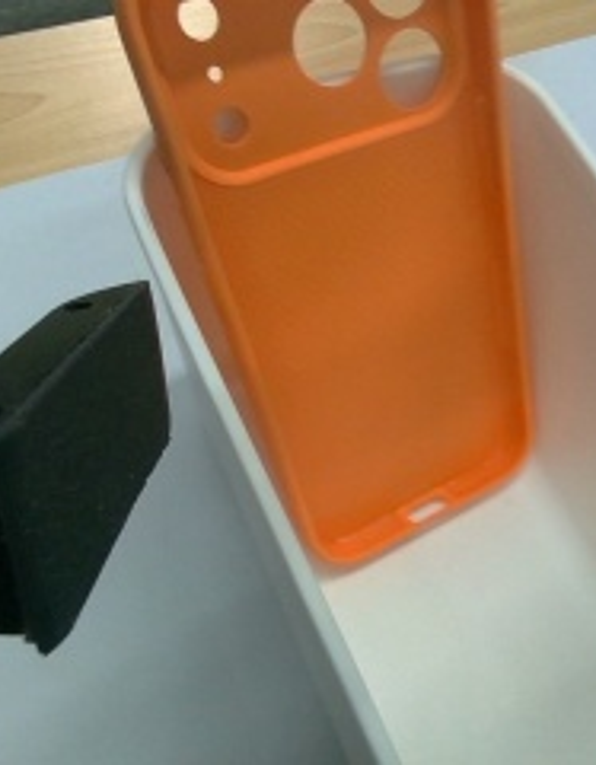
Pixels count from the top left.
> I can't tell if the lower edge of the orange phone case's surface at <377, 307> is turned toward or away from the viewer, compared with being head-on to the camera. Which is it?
Away
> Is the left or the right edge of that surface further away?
Right
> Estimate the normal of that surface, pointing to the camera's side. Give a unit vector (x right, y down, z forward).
[0.32, 0.40, -0.86]
